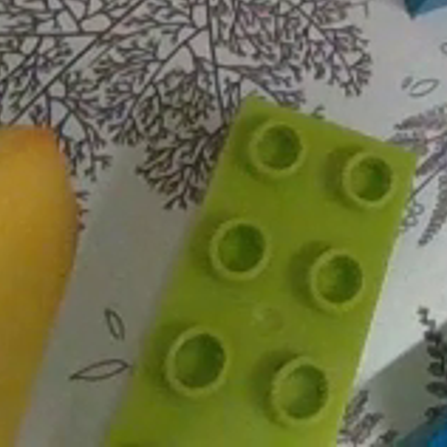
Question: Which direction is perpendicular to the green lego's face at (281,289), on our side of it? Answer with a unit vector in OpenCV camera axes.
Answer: (0.13, -0.17, -0.98)

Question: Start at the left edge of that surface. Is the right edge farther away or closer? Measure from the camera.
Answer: farther away

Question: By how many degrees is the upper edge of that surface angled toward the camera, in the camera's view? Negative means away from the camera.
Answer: -7

